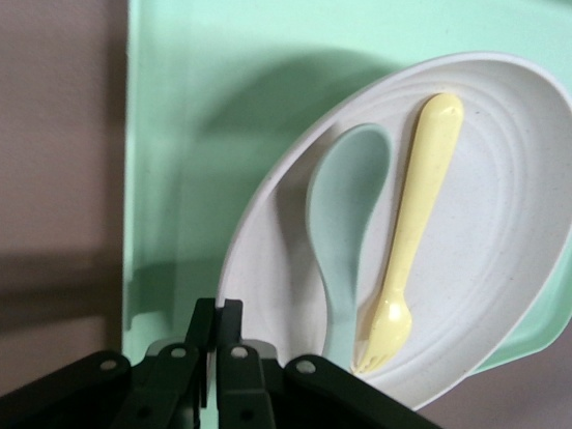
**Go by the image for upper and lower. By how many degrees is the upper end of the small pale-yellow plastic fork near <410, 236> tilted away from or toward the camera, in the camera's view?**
Toward by 25 degrees.

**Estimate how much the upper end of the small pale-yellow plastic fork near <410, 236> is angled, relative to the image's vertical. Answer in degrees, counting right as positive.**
14

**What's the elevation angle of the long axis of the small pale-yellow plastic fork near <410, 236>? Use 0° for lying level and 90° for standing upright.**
3 degrees.

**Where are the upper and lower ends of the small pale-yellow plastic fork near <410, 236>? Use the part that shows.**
<444, 93> and <374, 380>

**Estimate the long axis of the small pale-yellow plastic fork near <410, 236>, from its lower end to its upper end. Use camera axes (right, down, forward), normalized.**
(0.12, -0.91, -0.39)

